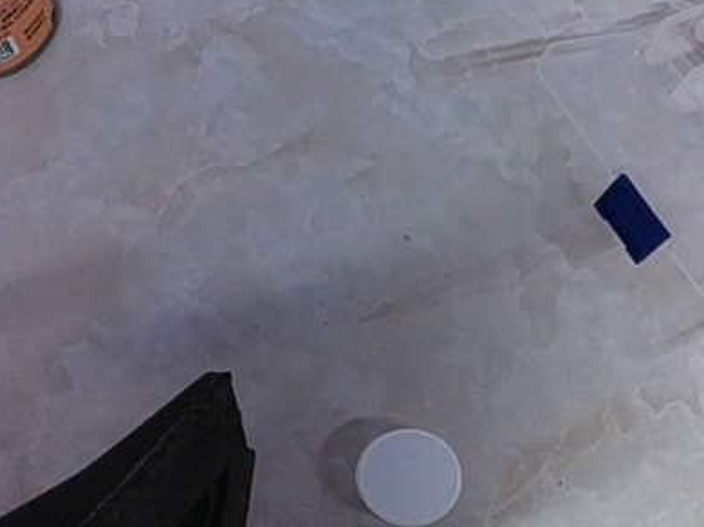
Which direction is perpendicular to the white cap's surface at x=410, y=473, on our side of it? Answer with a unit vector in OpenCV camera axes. x=0.08, y=-0.34, z=-0.94
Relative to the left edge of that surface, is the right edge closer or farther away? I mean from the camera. farther away
